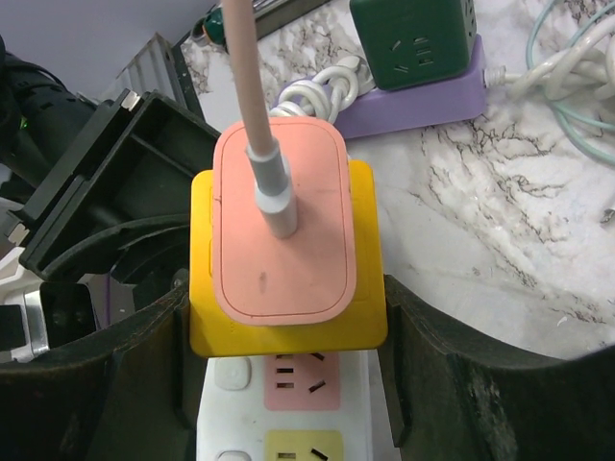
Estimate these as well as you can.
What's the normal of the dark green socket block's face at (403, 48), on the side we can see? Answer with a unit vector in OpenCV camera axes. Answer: (-0.19, 0.89, -0.42)
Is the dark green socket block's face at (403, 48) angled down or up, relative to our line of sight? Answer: down
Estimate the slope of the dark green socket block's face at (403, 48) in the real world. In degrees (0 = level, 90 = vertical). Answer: 78°
